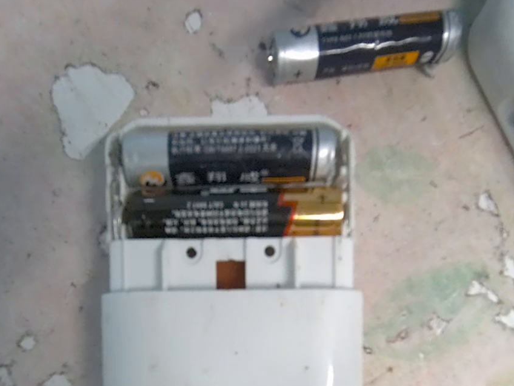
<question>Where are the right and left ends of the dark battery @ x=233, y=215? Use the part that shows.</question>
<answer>x=344, y=211 and x=122, y=220</answer>
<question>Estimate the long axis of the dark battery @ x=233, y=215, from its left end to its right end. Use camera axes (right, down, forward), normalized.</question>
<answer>(1.00, -0.03, 0.05)</answer>
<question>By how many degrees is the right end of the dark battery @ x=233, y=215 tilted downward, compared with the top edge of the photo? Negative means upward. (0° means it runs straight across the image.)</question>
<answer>-2</answer>
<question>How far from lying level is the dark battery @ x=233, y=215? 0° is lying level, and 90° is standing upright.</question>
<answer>3°</answer>
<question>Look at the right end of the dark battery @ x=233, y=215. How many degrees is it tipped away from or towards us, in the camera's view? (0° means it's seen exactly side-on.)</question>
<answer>0°</answer>
